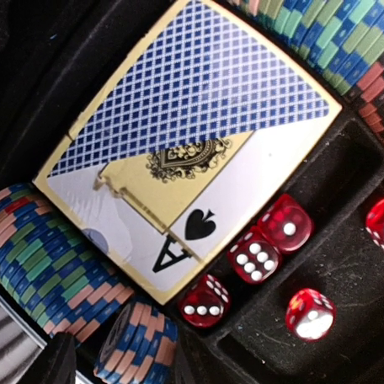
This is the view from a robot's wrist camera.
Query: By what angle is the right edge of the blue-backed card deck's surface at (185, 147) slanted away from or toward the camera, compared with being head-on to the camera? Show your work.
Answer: Normal (right, down, forward): x=-0.05, y=0.12, z=-0.99
Result: 4 degrees toward.
